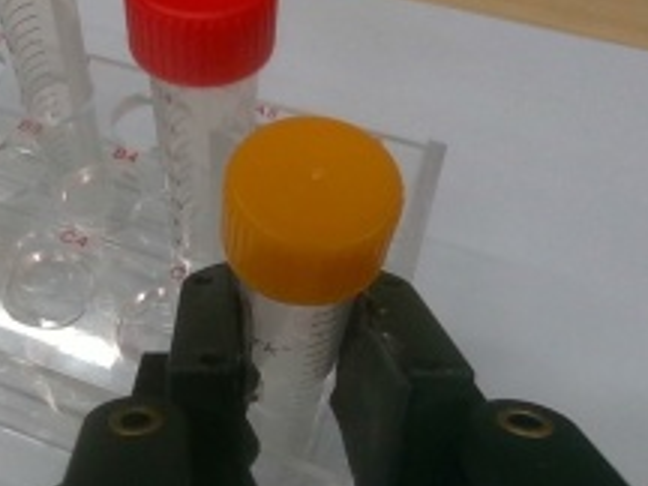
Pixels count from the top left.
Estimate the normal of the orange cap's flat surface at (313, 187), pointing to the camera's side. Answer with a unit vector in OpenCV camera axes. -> (0.10, -0.52, -0.85)
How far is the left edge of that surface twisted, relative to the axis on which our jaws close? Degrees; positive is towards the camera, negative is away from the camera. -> -2
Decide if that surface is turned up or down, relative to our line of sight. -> Up.
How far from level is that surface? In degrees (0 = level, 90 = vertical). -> 4 degrees.
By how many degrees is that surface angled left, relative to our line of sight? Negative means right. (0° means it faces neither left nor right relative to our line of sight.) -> -6
